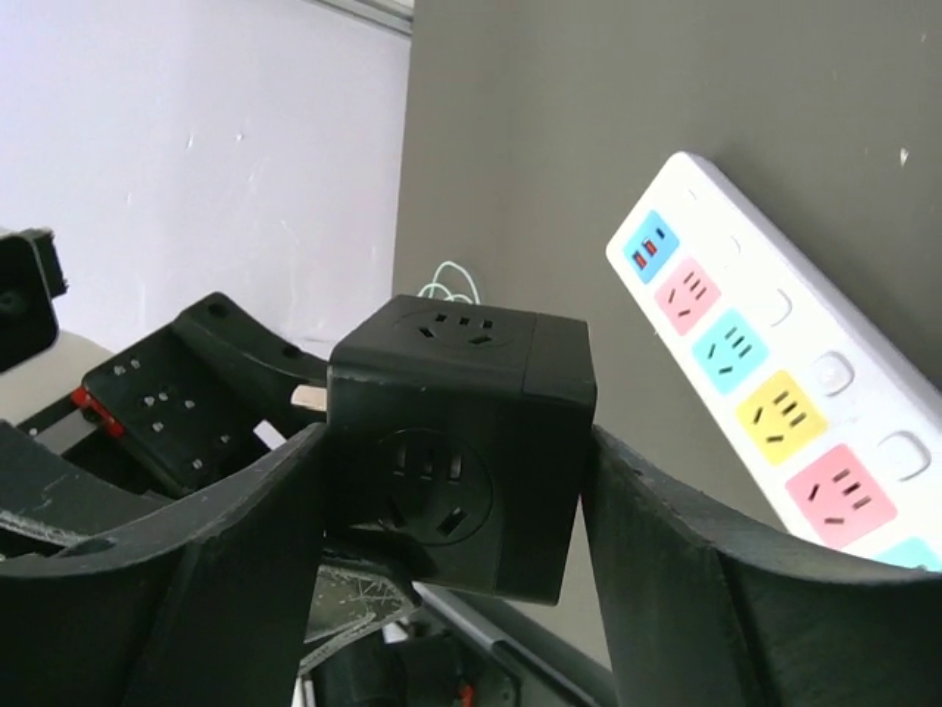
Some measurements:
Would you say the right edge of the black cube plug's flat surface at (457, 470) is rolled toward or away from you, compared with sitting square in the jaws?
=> Toward
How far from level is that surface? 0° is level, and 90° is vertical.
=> 56 degrees
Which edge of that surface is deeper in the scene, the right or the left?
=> Left
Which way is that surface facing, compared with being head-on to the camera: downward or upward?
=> Down
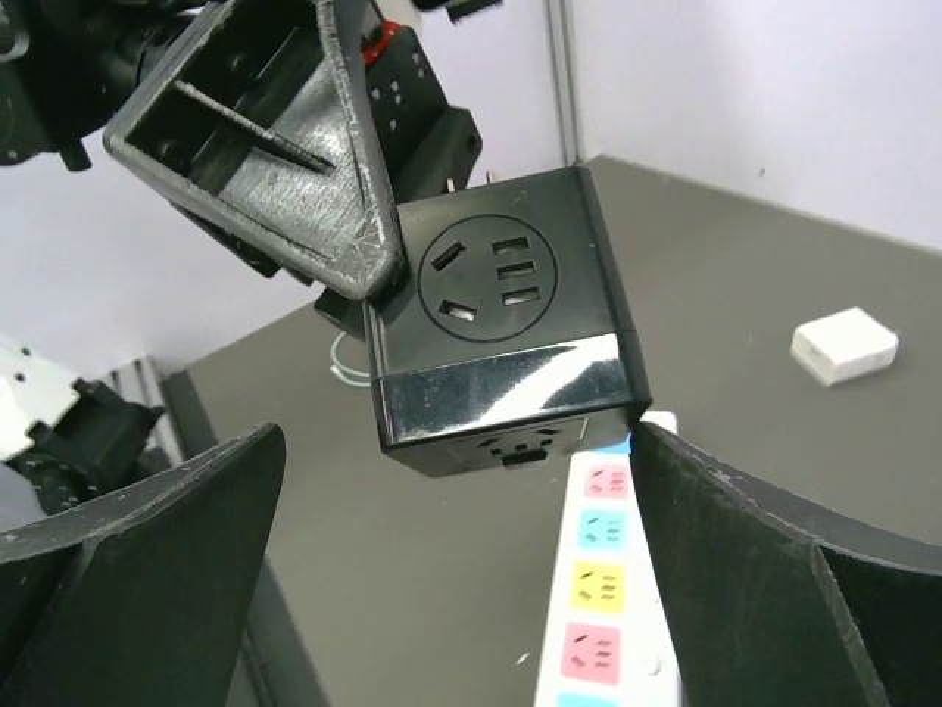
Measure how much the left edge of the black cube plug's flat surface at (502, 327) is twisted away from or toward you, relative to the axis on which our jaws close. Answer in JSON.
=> {"direction": "away", "degrees": 8}
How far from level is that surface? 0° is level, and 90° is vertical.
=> 34 degrees
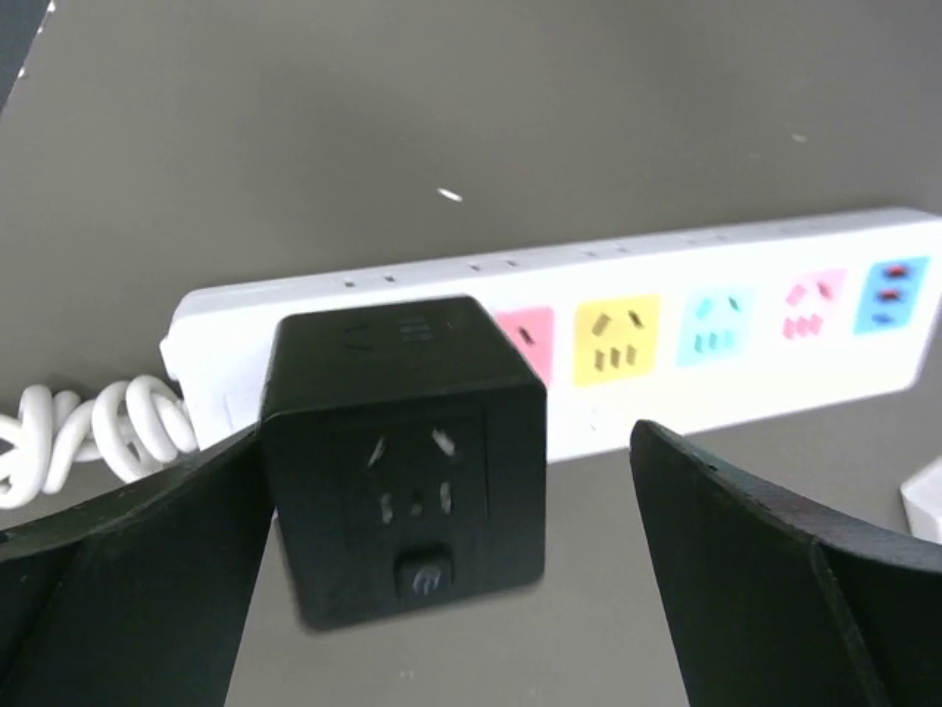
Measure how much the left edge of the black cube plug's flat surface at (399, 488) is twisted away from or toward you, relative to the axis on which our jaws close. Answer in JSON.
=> {"direction": "toward", "degrees": 14}
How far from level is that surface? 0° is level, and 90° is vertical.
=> 1 degree
